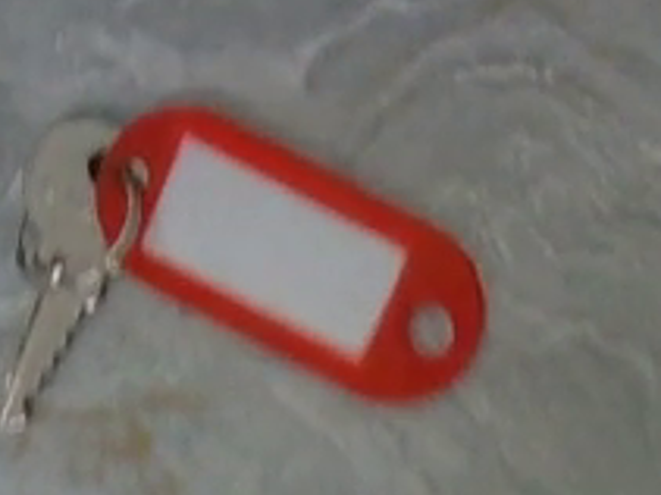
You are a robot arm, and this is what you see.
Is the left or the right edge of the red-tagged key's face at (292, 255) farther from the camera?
left
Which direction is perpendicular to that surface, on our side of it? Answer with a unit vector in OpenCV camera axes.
(-0.26, -0.06, -0.96)
